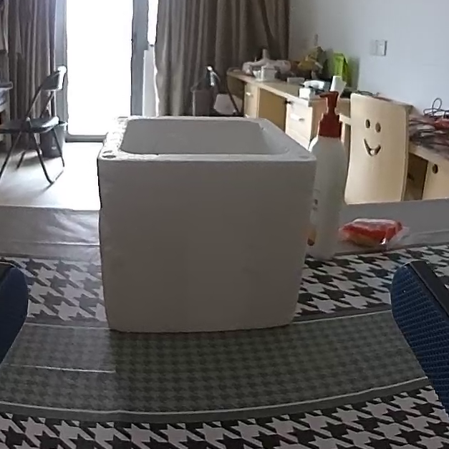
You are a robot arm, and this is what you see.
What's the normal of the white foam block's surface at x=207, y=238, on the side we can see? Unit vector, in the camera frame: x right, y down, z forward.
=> [0.18, 0.43, -0.88]
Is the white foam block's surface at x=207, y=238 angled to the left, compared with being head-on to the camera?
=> no
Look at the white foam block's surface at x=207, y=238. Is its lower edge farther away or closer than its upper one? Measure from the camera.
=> farther away
